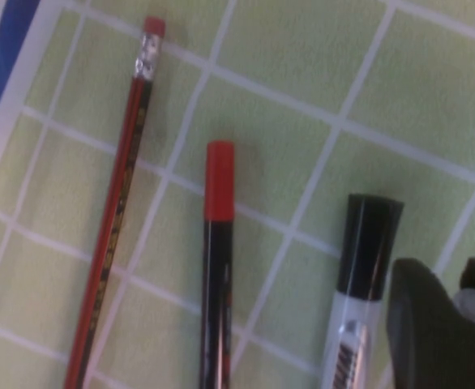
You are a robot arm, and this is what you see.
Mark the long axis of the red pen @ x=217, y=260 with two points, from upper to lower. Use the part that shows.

x=220, y=141 and x=214, y=388

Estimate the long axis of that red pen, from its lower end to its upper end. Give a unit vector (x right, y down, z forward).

x=0.03, y=-1.00, z=-0.07

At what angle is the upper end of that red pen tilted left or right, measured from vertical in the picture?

right by 1 degree

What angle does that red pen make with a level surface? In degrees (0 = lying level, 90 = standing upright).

1 degree

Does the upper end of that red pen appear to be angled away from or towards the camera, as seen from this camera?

towards the camera

